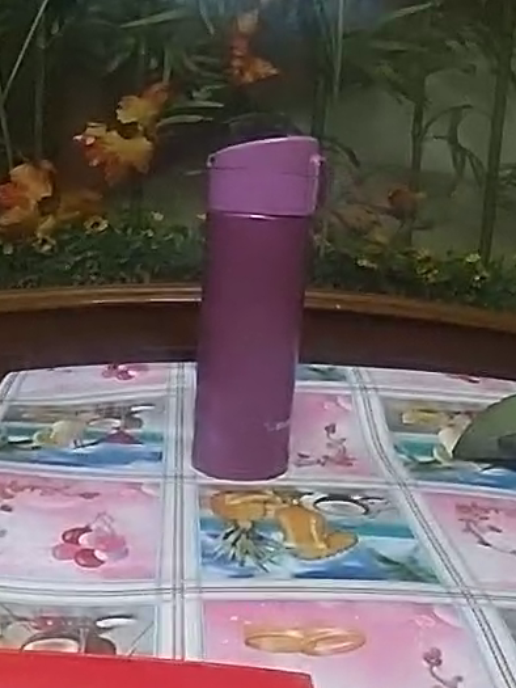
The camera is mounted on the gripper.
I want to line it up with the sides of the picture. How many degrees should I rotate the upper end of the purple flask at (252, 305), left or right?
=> turn it 5 deg left
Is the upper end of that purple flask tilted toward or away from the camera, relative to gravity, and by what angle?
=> 1 deg toward the camera
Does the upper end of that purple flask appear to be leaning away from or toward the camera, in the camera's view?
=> toward the camera
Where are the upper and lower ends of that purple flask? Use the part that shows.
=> (267, 132) and (238, 481)
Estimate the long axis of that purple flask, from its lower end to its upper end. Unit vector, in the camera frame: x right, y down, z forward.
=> (0.08, -0.97, -0.24)
